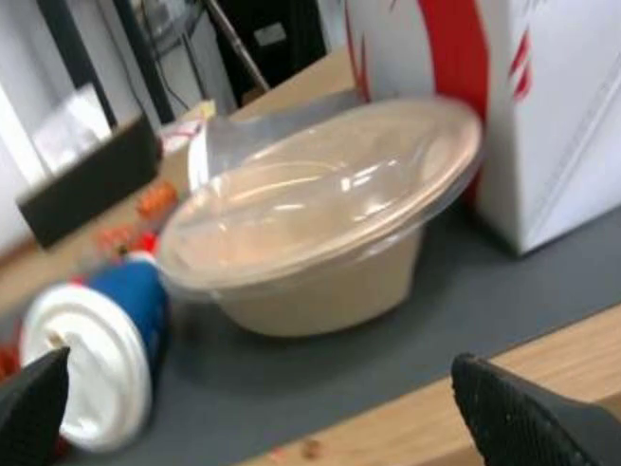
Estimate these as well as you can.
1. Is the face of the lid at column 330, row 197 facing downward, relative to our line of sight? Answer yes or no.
no
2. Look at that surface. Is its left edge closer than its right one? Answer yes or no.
no
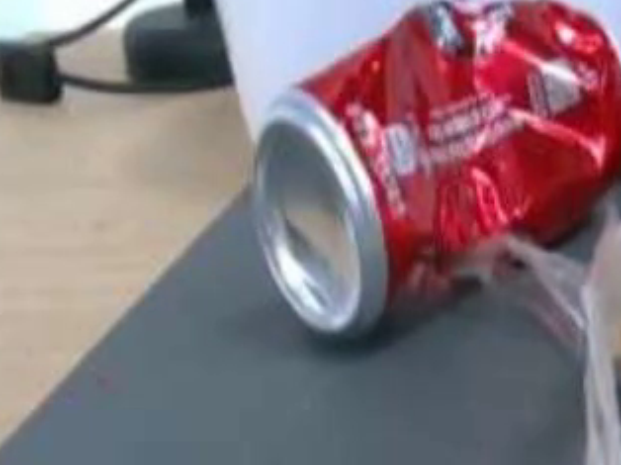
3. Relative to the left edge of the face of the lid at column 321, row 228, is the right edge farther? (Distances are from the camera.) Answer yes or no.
no
